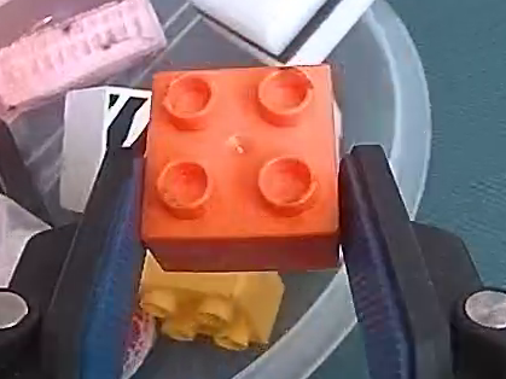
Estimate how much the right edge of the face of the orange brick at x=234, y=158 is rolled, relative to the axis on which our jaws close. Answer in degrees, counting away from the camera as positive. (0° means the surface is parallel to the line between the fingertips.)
-7
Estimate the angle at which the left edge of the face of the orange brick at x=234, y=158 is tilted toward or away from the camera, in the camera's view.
away from the camera by 8 degrees
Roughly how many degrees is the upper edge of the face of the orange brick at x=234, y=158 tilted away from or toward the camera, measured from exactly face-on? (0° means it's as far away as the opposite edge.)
away from the camera by 24 degrees
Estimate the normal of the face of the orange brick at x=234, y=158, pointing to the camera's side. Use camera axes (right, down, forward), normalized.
(-0.10, -0.36, -0.93)
